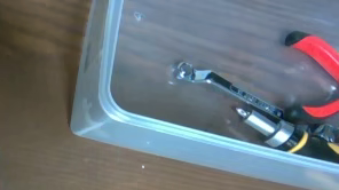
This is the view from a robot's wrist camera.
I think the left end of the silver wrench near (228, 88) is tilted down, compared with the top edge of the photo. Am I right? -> no
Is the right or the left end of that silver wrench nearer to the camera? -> left
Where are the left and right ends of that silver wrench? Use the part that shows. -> (178, 65) and (285, 114)
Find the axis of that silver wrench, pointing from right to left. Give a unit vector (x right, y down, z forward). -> x=-0.83, y=-0.45, z=-0.34
